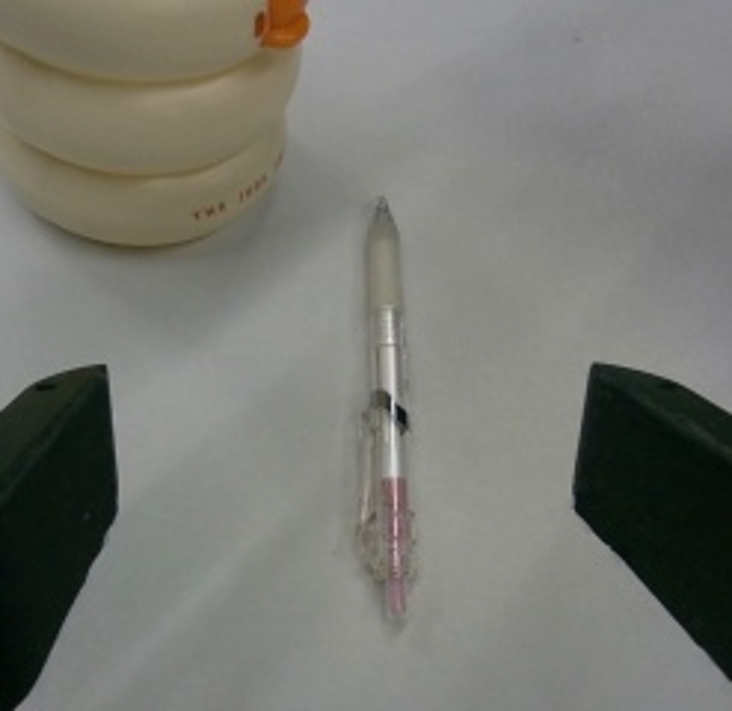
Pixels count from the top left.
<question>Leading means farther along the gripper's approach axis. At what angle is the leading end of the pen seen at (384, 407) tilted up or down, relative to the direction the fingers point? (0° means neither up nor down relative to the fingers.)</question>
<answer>Up by 41 deg.</answer>
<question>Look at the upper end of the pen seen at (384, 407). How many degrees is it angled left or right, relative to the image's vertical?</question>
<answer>Left by 1 deg.</answer>
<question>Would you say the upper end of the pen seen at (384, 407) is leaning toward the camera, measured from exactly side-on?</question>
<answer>No.</answer>
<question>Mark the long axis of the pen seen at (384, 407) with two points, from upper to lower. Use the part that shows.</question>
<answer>(382, 199) and (386, 626)</answer>
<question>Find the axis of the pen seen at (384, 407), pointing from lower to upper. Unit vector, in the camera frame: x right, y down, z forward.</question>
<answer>(0.01, -0.86, 0.50)</answer>
